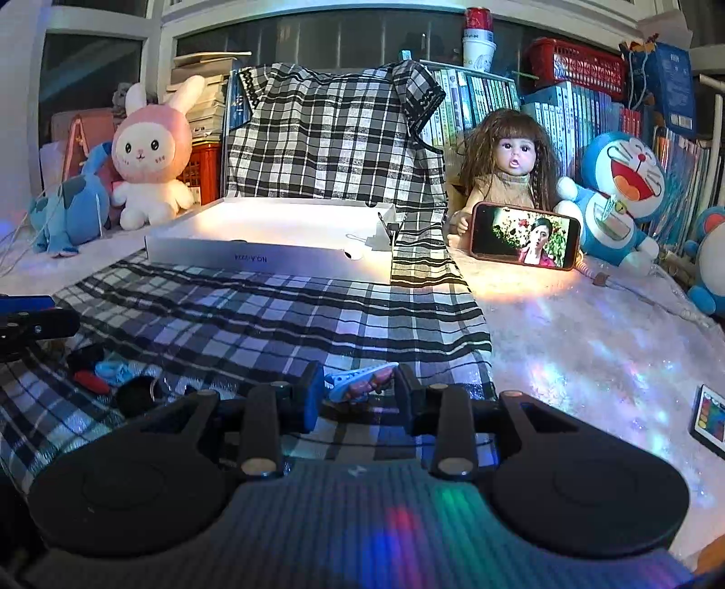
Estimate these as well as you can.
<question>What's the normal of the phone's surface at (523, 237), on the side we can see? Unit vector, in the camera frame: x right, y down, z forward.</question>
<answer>(-0.15, 0.28, -0.95)</answer>
